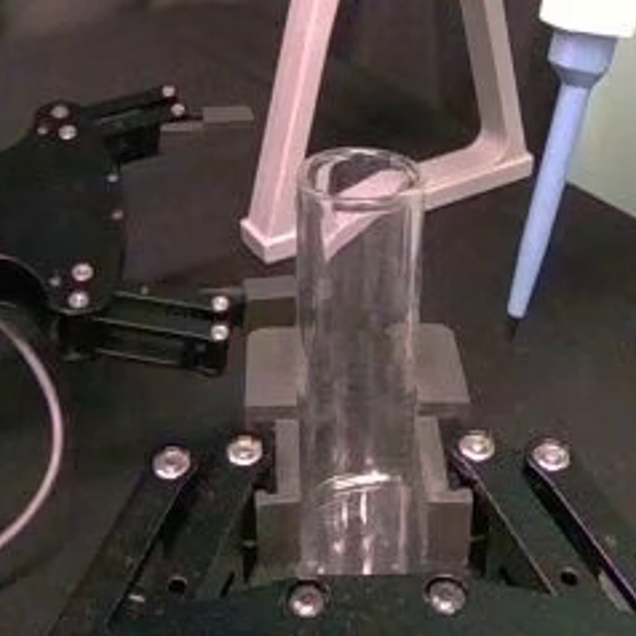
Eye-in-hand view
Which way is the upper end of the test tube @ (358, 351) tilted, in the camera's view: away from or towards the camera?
Towards.
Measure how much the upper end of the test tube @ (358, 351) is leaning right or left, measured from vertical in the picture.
Left by 1 deg.
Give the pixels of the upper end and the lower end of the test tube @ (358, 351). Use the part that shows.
(356, 148) and (360, 577)
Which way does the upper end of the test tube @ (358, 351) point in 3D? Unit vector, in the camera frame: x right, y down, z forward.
(-0.01, -0.91, -0.42)
